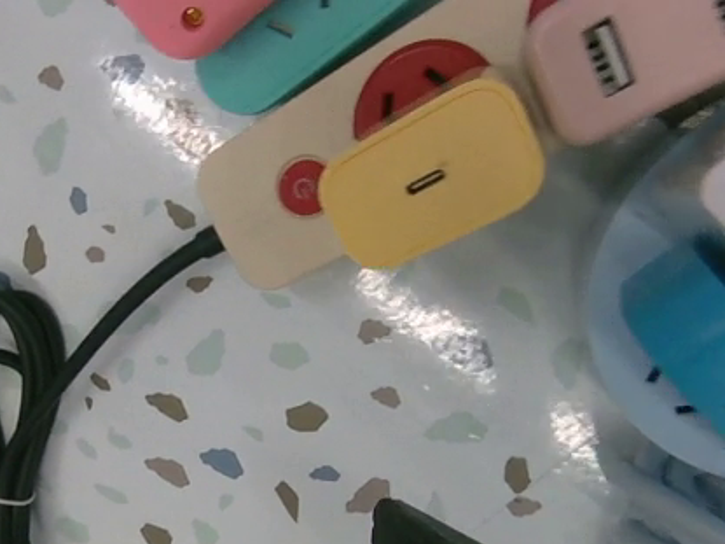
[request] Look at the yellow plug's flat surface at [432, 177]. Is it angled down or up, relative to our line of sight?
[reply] down
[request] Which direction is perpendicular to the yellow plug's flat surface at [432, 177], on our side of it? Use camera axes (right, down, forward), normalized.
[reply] [-0.15, 0.29, -0.94]
